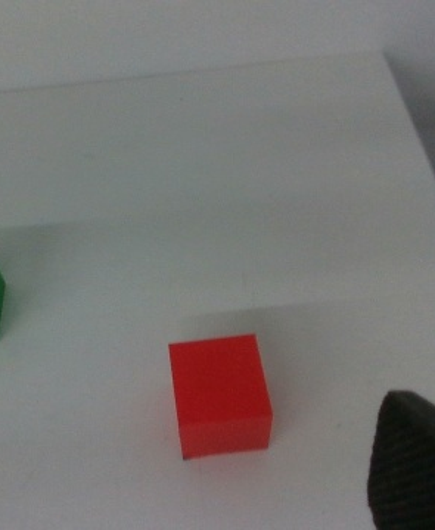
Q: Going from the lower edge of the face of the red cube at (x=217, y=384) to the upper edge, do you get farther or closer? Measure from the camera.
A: farther
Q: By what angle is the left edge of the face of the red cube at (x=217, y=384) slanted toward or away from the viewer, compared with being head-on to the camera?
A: 1 deg toward the viewer
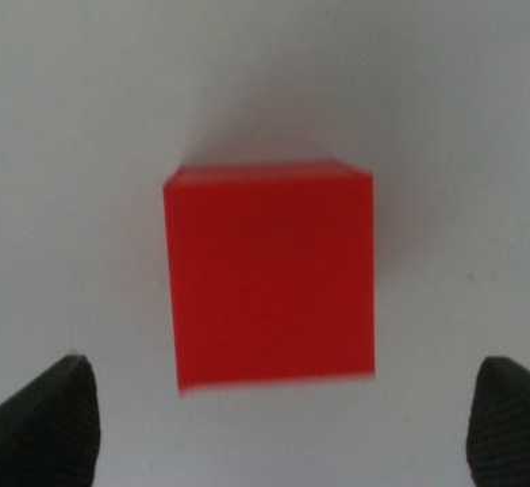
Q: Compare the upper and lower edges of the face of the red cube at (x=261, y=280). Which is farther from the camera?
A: the lower edge
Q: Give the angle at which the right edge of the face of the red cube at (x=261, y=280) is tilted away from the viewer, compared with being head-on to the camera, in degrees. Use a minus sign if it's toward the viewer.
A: 3
